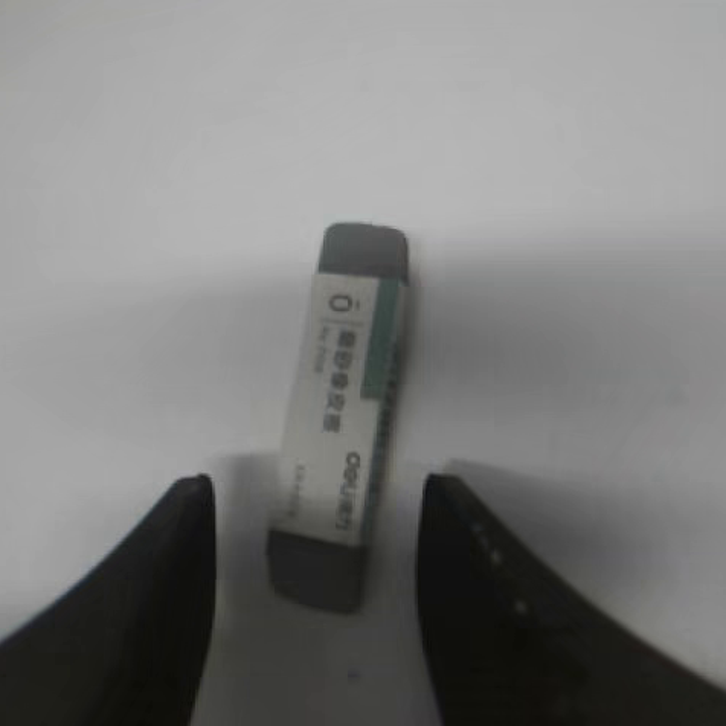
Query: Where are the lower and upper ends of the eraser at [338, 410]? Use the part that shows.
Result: [313, 607] and [363, 224]
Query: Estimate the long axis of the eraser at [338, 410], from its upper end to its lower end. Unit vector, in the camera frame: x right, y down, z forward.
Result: (-0.13, 0.98, -0.16)
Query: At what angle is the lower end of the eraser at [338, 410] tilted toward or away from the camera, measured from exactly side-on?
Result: 6° toward
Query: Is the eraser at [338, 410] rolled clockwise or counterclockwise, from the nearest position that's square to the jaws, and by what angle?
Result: 9° clockwise
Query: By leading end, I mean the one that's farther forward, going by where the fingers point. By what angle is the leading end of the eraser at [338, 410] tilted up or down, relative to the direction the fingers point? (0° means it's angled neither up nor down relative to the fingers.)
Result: 58° up
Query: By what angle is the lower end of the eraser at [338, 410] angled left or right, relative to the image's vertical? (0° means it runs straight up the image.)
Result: 8° left
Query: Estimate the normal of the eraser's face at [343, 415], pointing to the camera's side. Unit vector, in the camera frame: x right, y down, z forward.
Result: (-0.34, -0.20, -0.92)
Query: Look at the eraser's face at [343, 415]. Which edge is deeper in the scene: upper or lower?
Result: upper
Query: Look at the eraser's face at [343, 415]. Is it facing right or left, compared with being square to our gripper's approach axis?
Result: left
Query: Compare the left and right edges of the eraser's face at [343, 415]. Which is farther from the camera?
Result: left
